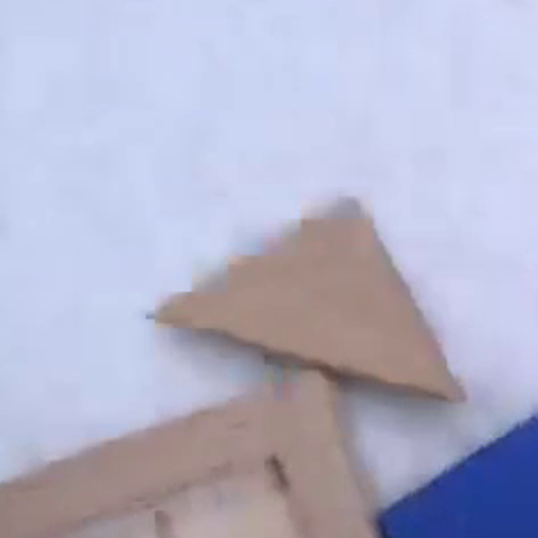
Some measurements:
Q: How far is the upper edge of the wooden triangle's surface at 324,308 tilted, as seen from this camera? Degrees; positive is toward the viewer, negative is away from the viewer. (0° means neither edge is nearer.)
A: -9
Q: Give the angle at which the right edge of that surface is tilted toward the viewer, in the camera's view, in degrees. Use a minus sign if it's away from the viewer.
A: 20
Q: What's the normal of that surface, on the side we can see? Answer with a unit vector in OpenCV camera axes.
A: [-0.38, -0.19, -0.90]
